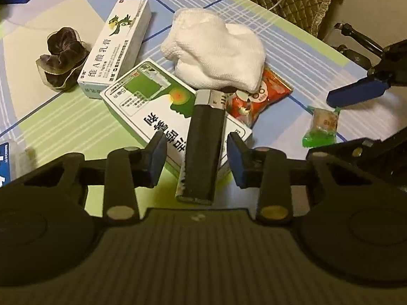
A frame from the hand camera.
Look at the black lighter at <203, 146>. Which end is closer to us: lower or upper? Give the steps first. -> Ends: upper <214, 90>; lower <191, 203>
Axis, lower to upper (right, down, forward): (0.18, -0.88, 0.43)
Result: lower
